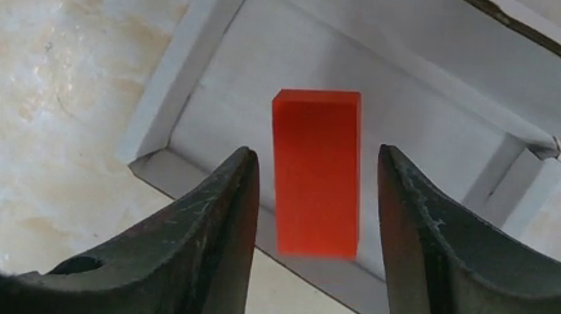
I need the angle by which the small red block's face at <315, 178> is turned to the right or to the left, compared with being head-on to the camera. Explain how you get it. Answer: Normal (right, down, forward): [-0.12, 0.33, -0.94]
Result: 4 deg left
